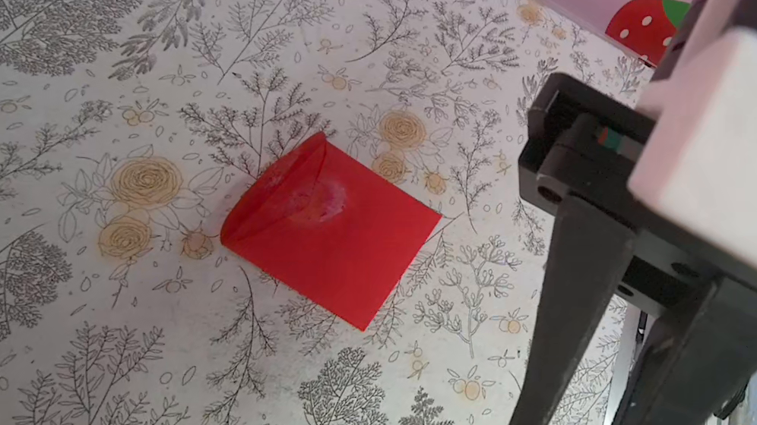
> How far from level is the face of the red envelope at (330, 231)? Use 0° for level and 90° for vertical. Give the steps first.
Normal (right, down, forward): x=0.06, y=-0.45, z=-0.89
Up: x=0.05, y=-0.46, z=-0.88
Result: 1°.
